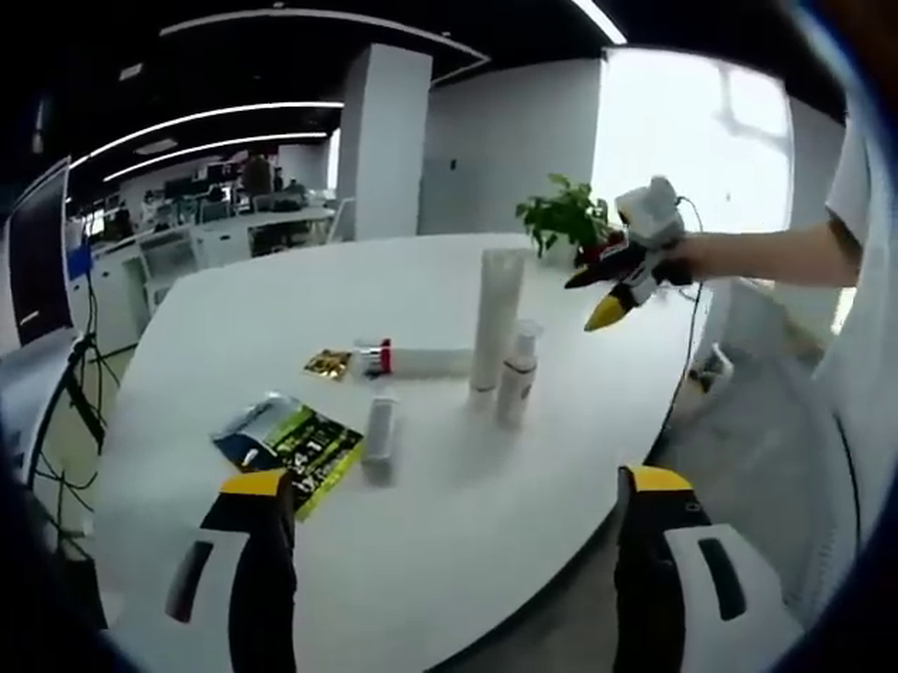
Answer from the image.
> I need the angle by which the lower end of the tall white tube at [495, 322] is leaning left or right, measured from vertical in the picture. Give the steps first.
Ends: lower [481, 395]; upper [508, 249]
Result: left by 10°
